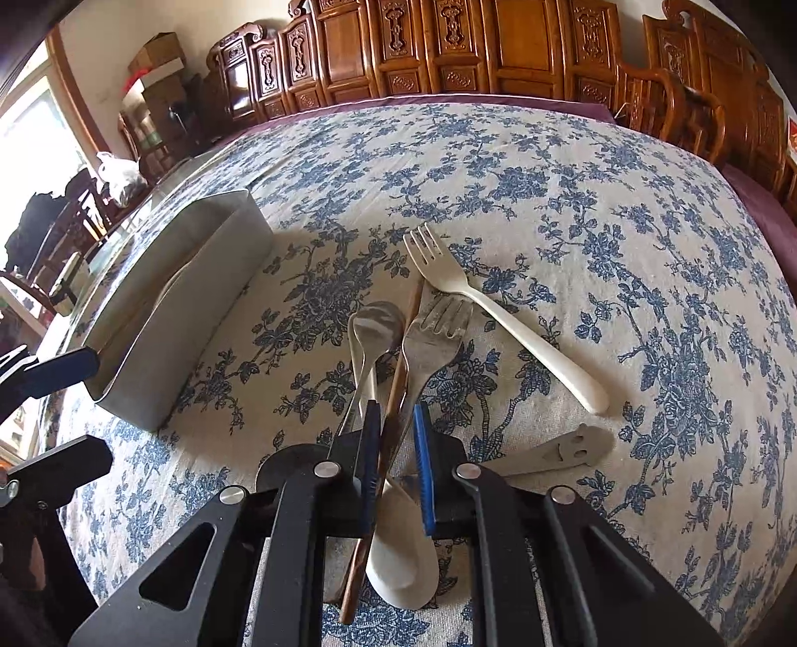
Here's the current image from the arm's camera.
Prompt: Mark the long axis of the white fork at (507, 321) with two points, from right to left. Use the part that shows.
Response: (606, 410) and (401, 240)

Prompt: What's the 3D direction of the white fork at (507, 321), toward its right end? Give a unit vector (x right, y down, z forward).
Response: [0.56, 0.58, -0.59]

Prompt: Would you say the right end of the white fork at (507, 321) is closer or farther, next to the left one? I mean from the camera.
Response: Closer

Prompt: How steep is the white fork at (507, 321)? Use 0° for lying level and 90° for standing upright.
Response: 2°

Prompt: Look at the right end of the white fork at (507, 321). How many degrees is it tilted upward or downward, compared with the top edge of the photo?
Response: 40° down

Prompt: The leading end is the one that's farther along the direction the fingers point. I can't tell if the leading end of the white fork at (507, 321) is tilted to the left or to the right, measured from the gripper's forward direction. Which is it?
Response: Left

